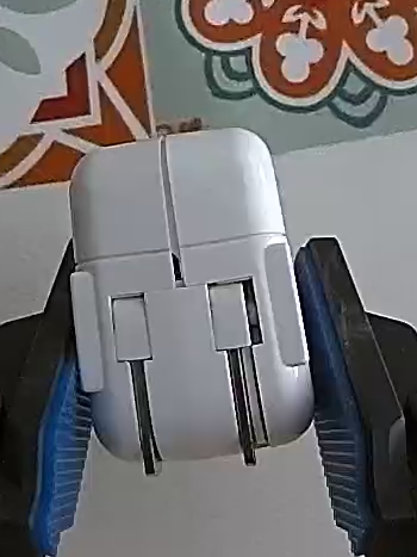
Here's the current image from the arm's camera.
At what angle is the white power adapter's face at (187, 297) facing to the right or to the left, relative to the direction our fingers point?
7 deg left
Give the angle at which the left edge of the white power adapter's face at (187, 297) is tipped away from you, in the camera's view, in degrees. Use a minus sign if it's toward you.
7
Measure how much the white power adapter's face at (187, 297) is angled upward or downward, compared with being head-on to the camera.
3 deg up
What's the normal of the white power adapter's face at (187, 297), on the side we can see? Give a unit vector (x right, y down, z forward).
(-0.09, -0.07, -0.99)
